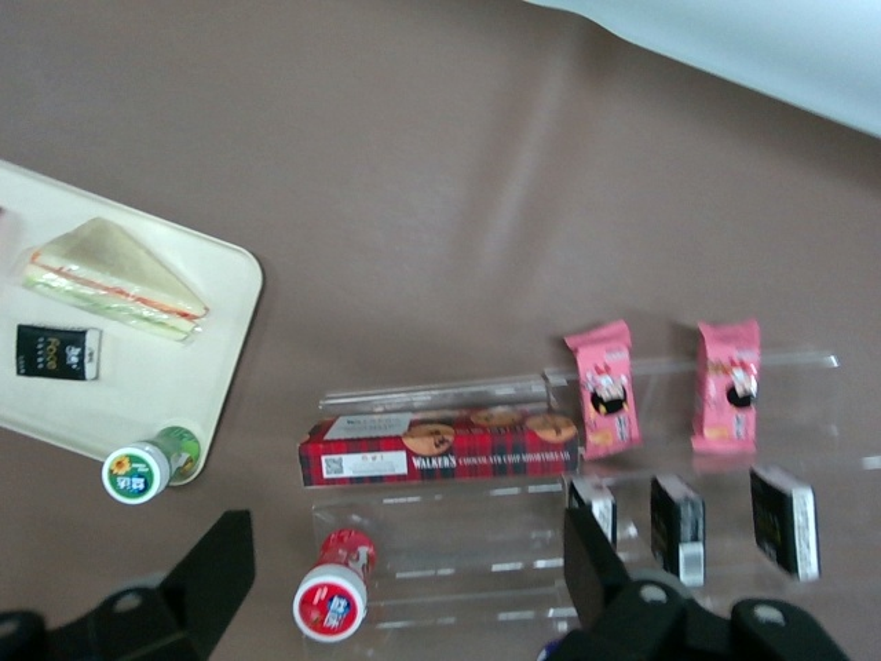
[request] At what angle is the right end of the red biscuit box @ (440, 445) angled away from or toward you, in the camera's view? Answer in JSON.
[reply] {"direction": "toward", "degrees": 2}
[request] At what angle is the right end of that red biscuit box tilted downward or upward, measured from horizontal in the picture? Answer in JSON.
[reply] {"direction": "up", "degrees": 3}
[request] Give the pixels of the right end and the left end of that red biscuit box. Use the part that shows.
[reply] (579, 438) and (299, 452)
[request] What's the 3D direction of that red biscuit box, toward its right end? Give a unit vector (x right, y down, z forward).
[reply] [1.00, -0.05, -0.03]
